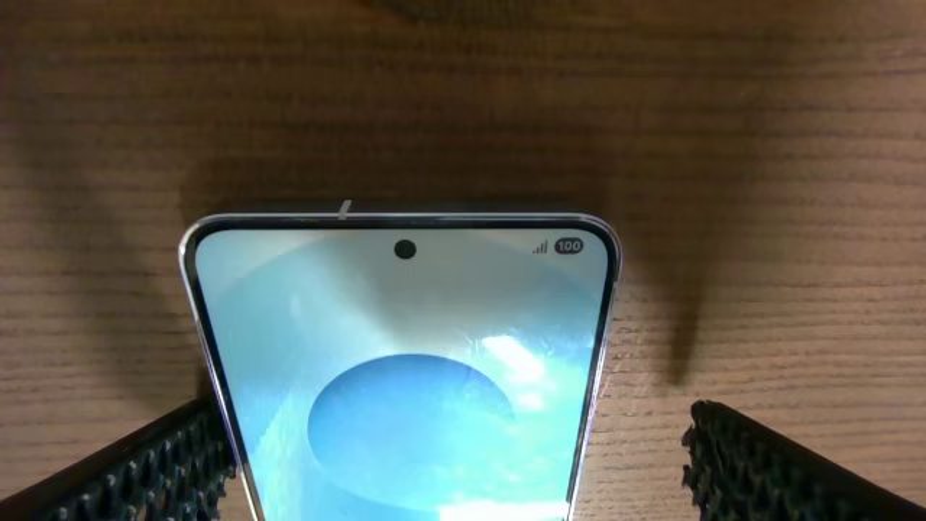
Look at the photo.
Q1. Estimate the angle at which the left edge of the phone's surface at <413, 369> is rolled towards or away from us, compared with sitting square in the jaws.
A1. towards by 5 degrees

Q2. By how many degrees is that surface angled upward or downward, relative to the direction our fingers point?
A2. 0 degrees

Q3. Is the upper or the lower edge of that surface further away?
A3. lower

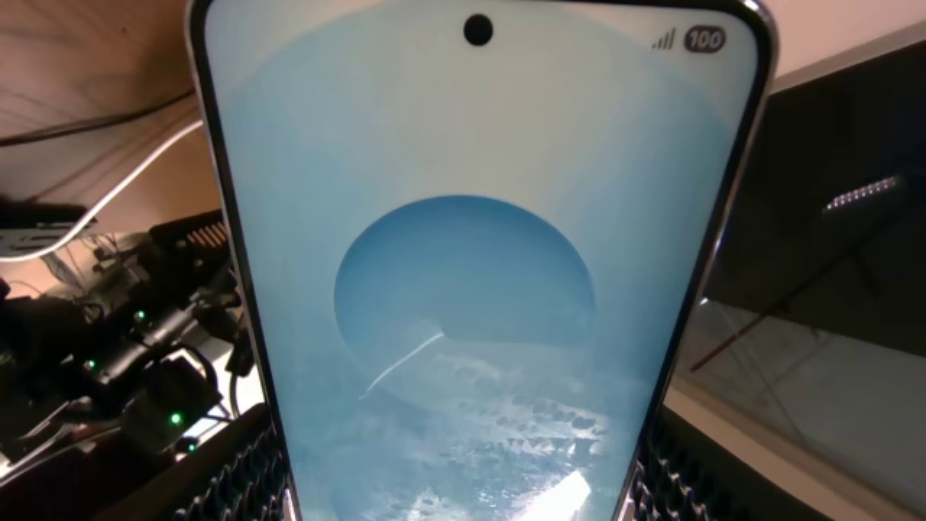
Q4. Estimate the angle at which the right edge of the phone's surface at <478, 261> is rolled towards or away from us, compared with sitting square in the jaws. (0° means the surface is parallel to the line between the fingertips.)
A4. towards by 3 degrees

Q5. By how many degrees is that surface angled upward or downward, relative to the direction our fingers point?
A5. down by 2 degrees

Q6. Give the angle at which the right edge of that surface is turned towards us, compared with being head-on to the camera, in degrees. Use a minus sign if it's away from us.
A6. 3

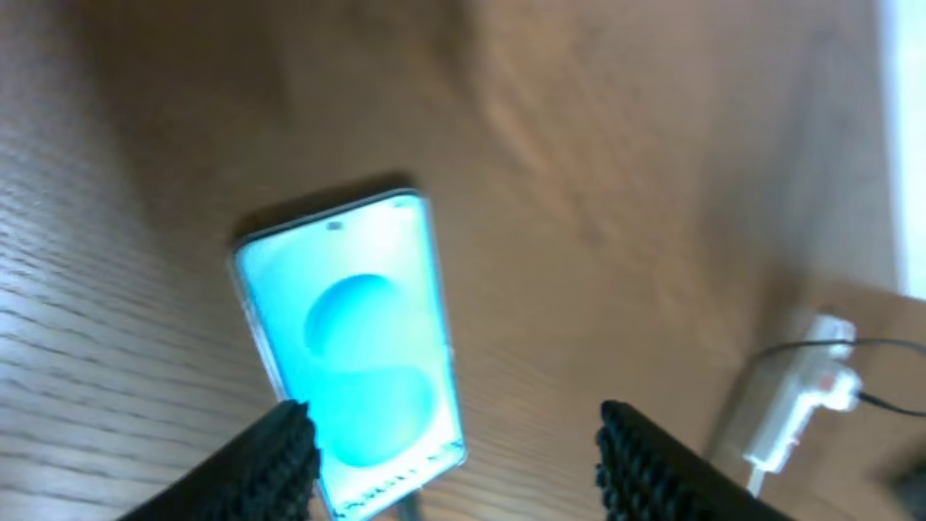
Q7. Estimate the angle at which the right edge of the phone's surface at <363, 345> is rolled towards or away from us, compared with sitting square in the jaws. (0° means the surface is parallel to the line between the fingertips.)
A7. away by 35 degrees

